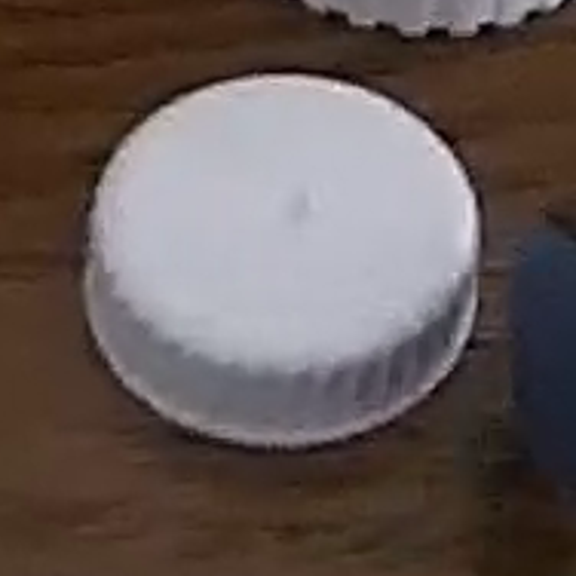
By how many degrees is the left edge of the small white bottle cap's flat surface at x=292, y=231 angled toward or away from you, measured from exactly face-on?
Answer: 2 degrees toward.
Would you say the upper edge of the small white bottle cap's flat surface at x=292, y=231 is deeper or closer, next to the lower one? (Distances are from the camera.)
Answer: Deeper.
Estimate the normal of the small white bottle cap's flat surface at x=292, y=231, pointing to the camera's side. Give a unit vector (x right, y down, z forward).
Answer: [0.03, -0.57, -0.82]
